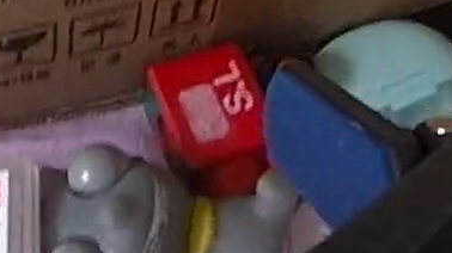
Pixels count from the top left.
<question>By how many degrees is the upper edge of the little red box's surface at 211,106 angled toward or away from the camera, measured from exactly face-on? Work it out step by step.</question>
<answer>Normal (right, down, forward): (0.13, -0.46, -0.88)
Result: 29° away</answer>
